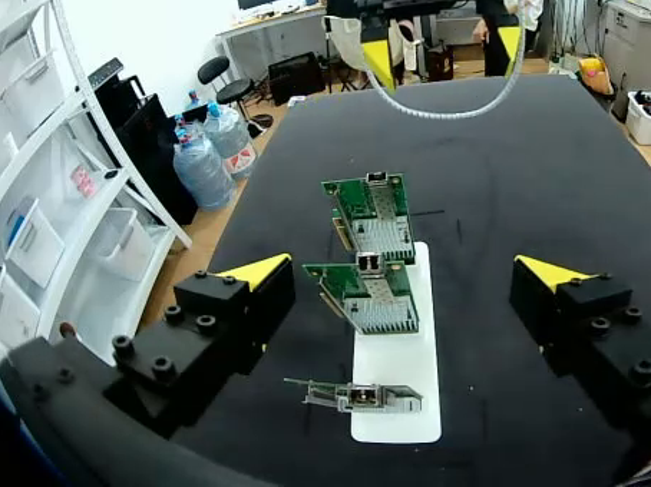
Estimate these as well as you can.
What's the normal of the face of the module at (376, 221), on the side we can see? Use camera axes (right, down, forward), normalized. [-0.15, 0.78, -0.61]
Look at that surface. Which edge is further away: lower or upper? Lower.
